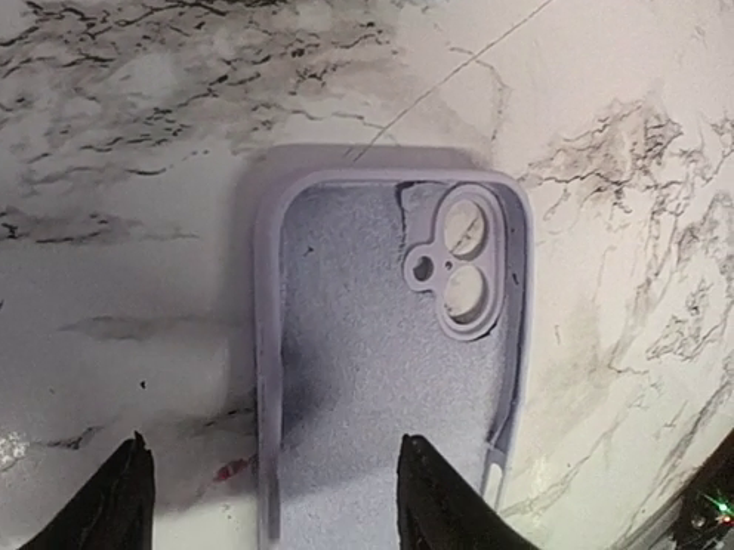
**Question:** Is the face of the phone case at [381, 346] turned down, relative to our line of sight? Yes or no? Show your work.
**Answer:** Normal (right, down, forward): [0.48, 0.17, -0.86]
Result: Yes

